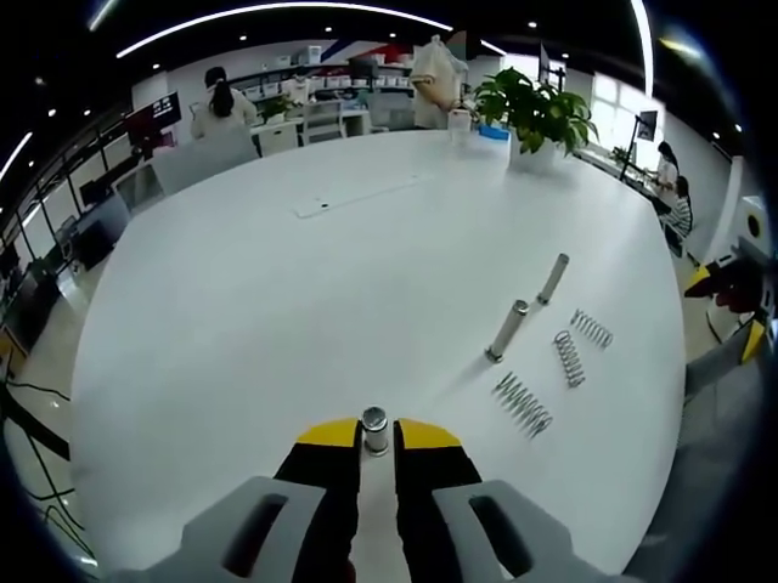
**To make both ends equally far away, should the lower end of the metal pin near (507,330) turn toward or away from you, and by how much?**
turn it 46° toward me

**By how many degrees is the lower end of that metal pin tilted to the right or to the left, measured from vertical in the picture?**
29° left

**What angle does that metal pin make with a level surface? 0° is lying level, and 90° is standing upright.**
89°

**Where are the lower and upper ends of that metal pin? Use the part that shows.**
(490,360) and (523,300)

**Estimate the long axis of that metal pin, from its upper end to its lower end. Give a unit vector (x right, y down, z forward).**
[-0.01, 0.72, 0.69]

